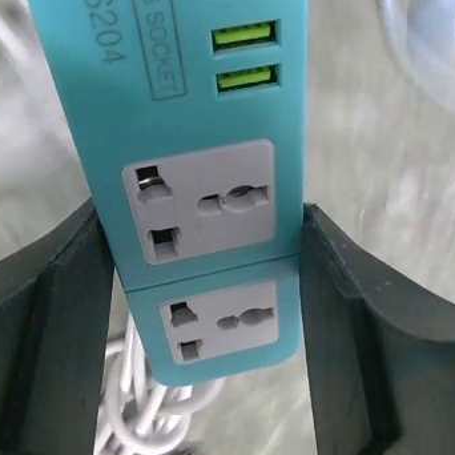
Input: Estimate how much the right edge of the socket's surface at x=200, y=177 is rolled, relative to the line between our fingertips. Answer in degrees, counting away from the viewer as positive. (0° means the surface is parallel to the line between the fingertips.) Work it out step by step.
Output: Normal (right, down, forward): x=0.21, y=0.69, z=-0.69
Line between the fingertips: x=1.00, y=0.01, z=-0.02
Result: 14
